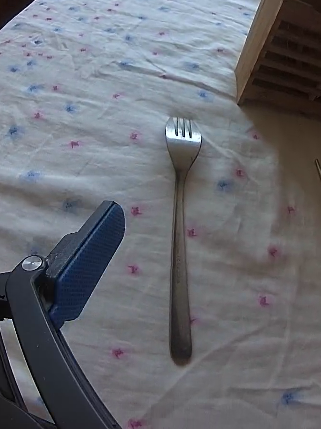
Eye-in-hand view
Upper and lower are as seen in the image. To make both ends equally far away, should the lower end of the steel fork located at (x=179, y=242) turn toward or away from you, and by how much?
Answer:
Turn it 19° away from me.
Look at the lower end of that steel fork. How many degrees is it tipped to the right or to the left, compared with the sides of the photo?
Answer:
1° left.
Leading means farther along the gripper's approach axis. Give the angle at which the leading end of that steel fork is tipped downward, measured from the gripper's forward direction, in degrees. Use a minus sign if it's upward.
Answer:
-35
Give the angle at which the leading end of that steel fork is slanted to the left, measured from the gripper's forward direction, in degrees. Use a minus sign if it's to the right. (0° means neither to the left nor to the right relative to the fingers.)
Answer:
3
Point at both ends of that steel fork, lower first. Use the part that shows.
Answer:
(x=180, y=365) and (x=184, y=118)
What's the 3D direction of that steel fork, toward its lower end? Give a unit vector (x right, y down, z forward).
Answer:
x=-0.07, y=0.93, z=-0.36
